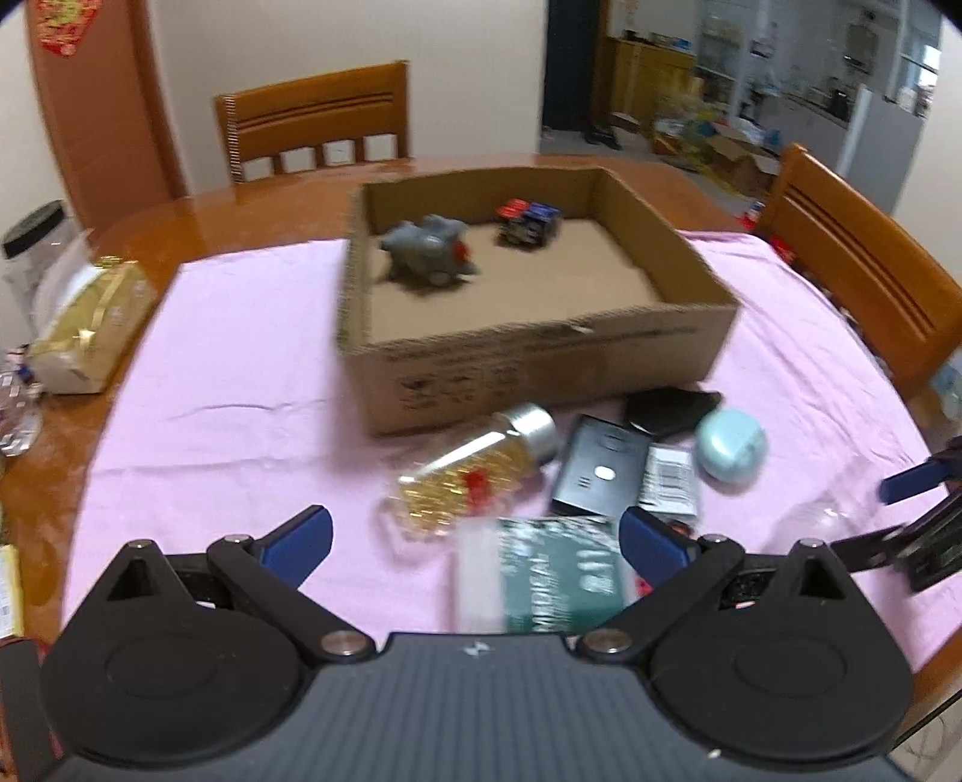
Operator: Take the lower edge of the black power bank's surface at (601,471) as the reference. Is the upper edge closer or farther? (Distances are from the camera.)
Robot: farther
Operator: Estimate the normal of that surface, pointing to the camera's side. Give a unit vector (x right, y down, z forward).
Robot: [0.02, -0.65, -0.76]
